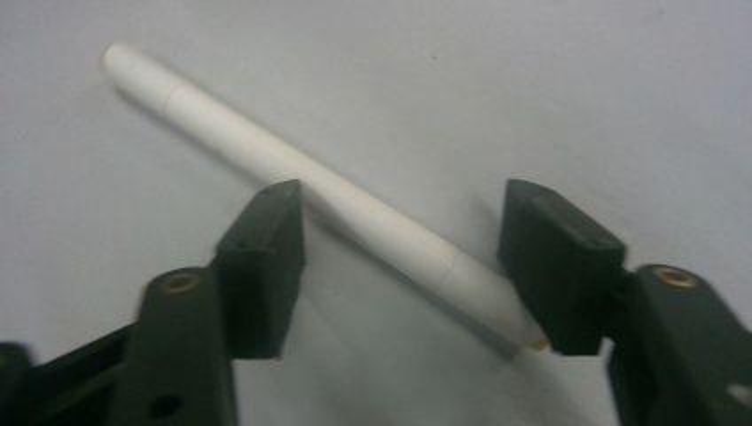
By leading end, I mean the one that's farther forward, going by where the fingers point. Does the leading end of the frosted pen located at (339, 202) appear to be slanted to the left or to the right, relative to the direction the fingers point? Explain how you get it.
Ends: left (103, 54); right (547, 333)
Axis, right to left (right, down, forward): x=-0.84, y=-0.52, z=0.15
Fingers: x=-0.01, y=-0.29, z=0.96
Result: Left

